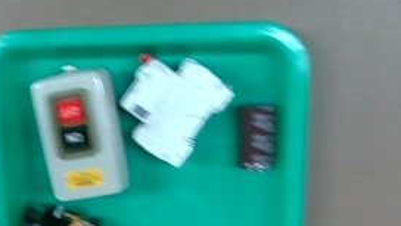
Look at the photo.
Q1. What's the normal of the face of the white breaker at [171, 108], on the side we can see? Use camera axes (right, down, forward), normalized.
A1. [0.02, 0.09, -1.00]

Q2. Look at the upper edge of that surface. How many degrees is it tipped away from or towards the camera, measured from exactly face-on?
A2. Towards by 5 degrees.

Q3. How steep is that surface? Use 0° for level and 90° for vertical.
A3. 2 degrees.

